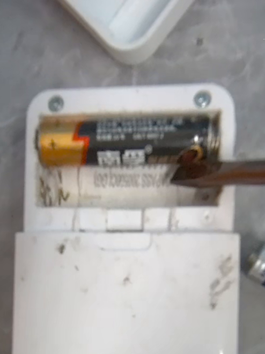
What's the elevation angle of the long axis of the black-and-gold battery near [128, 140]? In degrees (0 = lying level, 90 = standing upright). 3 degrees
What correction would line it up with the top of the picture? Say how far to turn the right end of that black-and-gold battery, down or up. Turn it down by 1 degree
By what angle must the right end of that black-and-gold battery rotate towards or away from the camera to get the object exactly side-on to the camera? Turn it away from the camera by 7 degrees
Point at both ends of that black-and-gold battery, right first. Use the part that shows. [219, 139] and [37, 141]
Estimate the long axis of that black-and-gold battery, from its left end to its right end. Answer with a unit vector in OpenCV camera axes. (0.99, 0.01, -0.10)
